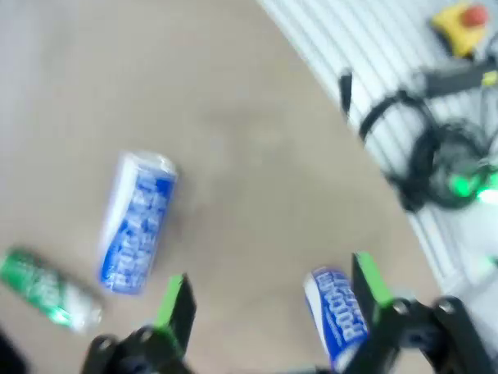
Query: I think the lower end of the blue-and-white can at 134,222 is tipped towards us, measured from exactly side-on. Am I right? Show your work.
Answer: Ends: lower 121,293; upper 152,152
Axis, upper to lower (right, down, forward): x=-0.31, y=0.94, z=0.14
Result: nope
